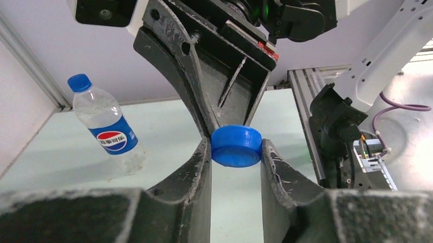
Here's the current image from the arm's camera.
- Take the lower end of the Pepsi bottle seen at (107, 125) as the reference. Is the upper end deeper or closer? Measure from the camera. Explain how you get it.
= Ends: upper (73, 76); lower (139, 169)
Axis, lower to upper (right, down, forward): (-0.23, -0.73, -0.64)
Result: closer
